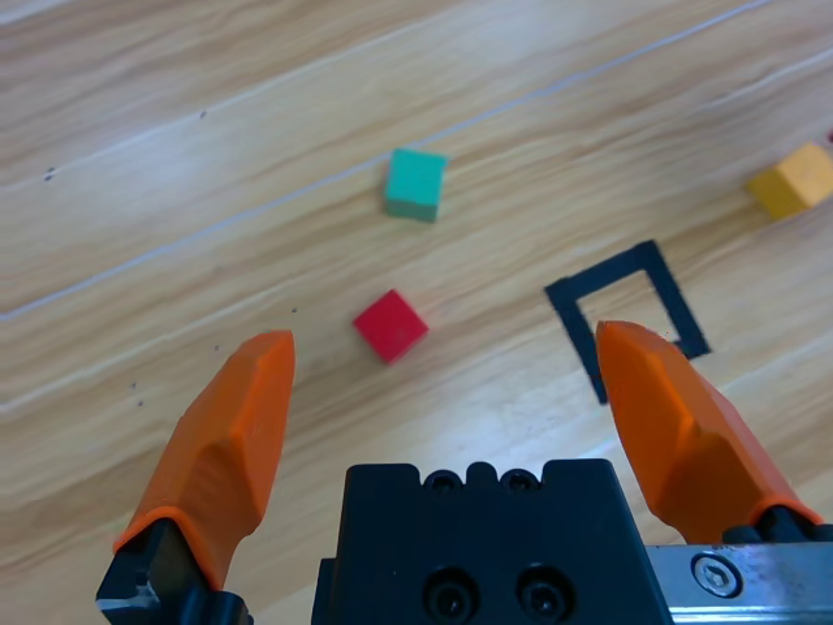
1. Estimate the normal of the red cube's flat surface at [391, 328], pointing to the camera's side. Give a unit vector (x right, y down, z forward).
(0.01, -0.21, -0.98)
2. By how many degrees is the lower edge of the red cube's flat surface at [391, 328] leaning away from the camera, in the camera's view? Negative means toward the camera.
-10
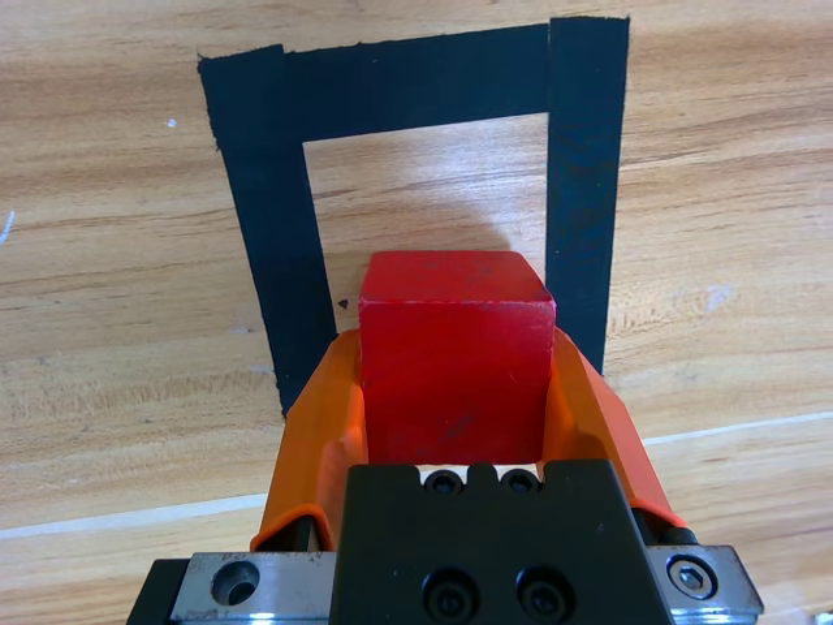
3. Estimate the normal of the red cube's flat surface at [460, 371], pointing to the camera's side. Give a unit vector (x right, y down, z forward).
(0.04, 0.39, -0.92)
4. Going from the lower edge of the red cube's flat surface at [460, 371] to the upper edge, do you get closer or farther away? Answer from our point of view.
closer
